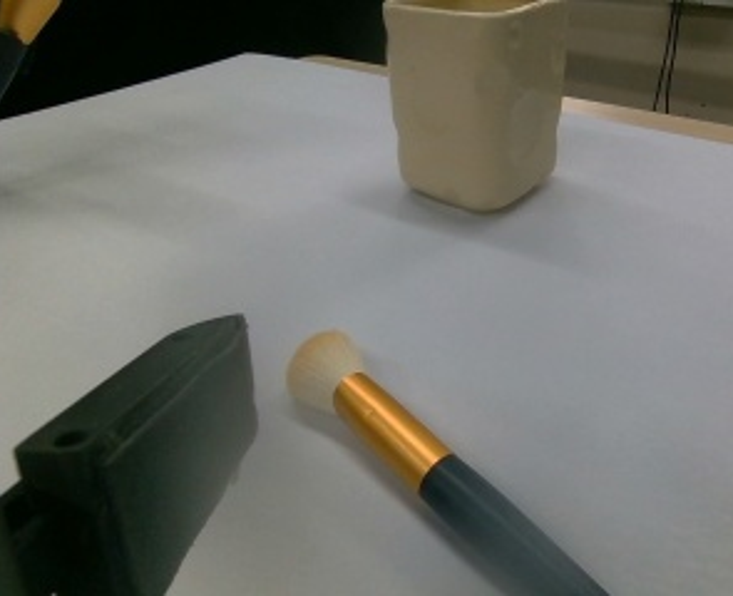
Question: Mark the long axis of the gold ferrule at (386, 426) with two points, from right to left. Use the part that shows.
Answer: (433, 471) and (341, 381)

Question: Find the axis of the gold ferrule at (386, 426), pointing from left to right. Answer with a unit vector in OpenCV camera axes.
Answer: [0.59, 0.48, -0.64]

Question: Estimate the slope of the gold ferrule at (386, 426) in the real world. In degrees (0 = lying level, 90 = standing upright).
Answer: 5 degrees

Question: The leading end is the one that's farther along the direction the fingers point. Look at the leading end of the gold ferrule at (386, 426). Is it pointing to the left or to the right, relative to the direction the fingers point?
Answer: To the left

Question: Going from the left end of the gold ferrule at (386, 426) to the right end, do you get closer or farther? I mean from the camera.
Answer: Closer

